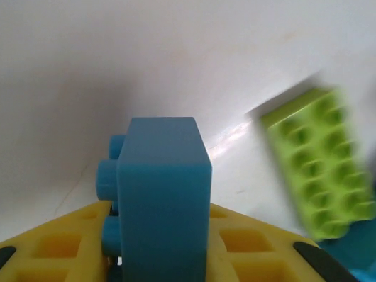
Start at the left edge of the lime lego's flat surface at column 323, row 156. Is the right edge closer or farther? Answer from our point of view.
farther

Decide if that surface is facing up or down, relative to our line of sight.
down

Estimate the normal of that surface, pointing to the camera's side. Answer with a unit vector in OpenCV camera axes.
x=0.27, y=0.32, z=-0.91

